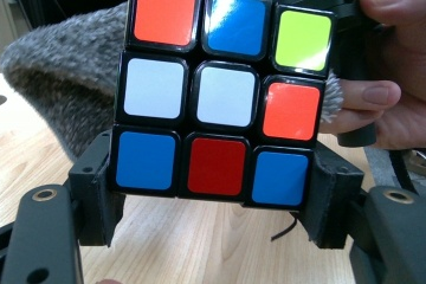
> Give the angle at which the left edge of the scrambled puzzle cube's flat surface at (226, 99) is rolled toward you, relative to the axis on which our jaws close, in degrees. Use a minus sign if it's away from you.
3
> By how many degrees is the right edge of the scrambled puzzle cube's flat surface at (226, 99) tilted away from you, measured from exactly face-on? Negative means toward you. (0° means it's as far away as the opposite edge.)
14
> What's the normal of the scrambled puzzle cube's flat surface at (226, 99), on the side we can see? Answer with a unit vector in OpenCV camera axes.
(0.20, 0.12, -0.97)
